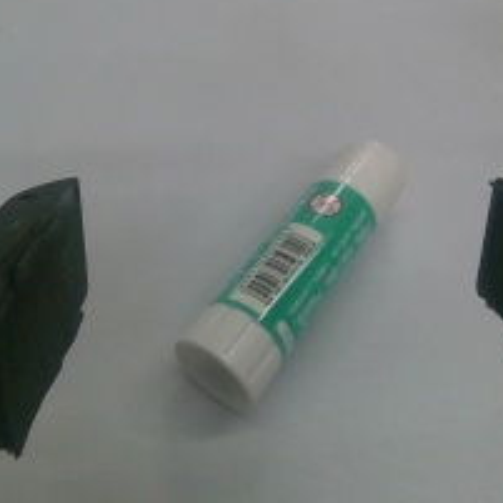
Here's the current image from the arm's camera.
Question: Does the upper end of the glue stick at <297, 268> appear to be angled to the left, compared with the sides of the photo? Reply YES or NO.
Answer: NO

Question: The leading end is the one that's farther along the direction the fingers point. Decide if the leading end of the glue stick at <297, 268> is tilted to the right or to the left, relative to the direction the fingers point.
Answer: To the right

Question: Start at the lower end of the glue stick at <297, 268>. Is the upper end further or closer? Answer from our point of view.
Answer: Further

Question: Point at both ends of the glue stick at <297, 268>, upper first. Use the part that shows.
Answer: <386, 147> and <206, 389>

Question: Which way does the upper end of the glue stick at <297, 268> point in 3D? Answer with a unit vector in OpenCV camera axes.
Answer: (0.55, -0.66, 0.52)

